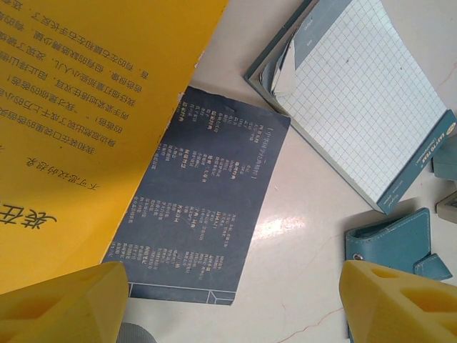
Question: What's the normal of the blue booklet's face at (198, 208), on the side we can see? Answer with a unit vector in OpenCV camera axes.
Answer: (0.28, 0.20, -0.94)

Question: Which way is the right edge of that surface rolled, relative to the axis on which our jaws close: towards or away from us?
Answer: away

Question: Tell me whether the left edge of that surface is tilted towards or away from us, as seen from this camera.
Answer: towards

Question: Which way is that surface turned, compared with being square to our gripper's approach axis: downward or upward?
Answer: up

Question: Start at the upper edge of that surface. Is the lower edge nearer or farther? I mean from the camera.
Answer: farther

